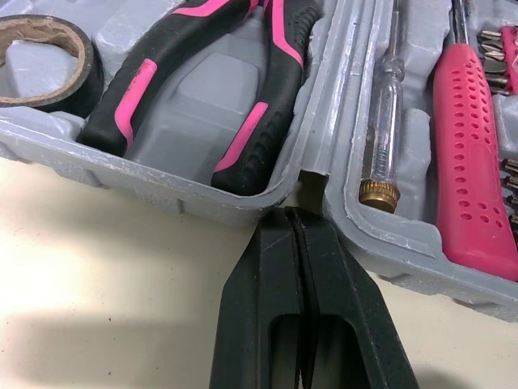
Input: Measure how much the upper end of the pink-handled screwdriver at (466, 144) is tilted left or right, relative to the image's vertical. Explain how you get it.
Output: Ends: upper (451, 1); lower (480, 279)
Result: 6° left.
